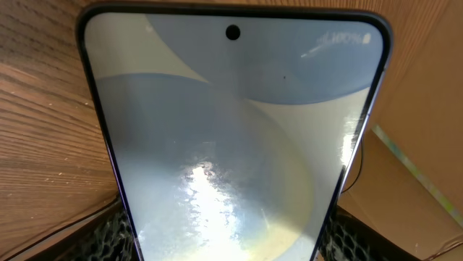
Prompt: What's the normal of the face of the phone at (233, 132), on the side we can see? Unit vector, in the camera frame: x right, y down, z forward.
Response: x=-0.05, y=0.48, z=-0.88

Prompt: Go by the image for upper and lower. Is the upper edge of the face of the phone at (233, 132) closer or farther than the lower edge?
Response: closer

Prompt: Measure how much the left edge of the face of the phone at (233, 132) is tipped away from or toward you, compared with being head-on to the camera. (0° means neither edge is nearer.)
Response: away by 3 degrees

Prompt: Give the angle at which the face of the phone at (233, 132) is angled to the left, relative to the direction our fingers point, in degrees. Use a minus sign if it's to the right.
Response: 2

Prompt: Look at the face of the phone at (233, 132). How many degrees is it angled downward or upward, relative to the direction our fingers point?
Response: down by 3 degrees

